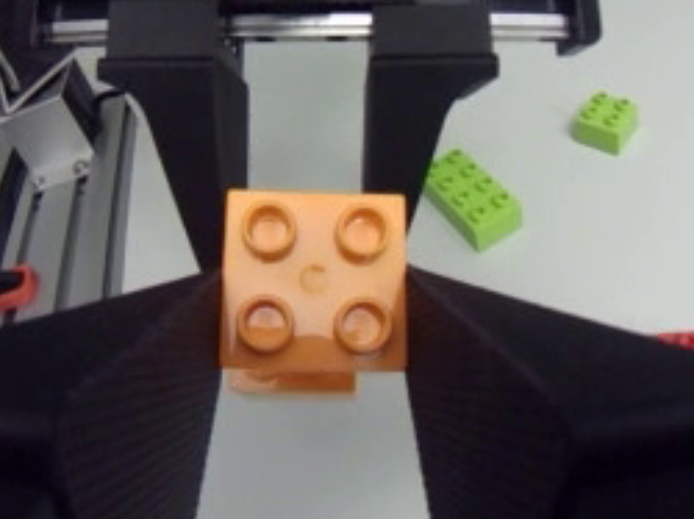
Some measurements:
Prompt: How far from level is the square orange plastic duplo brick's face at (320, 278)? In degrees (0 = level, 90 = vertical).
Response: 37 deg

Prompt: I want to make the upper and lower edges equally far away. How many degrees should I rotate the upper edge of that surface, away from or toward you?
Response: turn it toward me by 6 deg

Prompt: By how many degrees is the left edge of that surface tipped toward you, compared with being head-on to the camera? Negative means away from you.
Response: 1

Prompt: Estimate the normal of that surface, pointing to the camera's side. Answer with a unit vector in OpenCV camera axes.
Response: x=0.06, y=-0.13, z=-0.99

